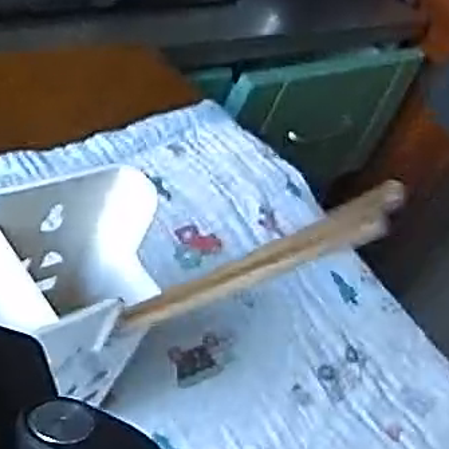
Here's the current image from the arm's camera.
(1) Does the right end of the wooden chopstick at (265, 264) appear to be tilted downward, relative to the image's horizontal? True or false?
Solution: false
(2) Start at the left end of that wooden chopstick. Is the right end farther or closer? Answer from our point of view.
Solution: closer
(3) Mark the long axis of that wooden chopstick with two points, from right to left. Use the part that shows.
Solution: (407, 197) and (118, 323)
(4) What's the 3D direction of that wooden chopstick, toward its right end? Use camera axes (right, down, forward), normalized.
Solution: x=0.73, y=-0.33, z=-0.60
